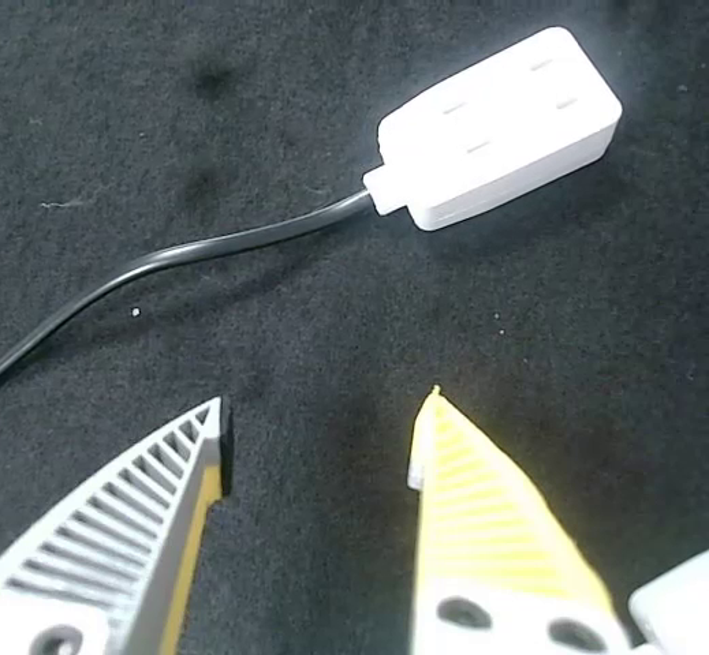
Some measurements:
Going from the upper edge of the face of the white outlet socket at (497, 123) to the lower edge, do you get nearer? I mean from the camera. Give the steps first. Normal (right, down, forward): (-0.14, -0.18, -0.97)
Result: Yes
